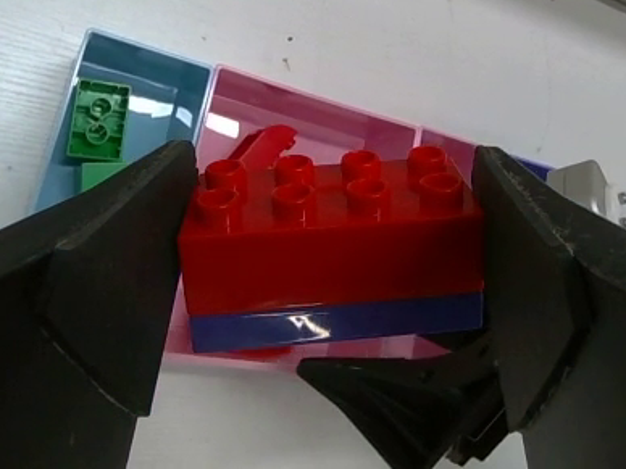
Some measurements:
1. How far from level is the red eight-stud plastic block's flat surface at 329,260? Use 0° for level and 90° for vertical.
37°
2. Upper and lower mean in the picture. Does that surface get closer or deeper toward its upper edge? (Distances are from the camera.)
closer
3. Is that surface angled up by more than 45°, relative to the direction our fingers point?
no
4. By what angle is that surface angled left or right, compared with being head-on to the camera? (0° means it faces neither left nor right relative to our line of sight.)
4° right
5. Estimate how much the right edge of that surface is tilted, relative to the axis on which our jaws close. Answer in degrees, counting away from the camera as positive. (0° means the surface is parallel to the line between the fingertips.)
6
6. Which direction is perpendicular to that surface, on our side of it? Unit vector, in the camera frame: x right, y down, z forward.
(0.03, 0.52, -0.86)
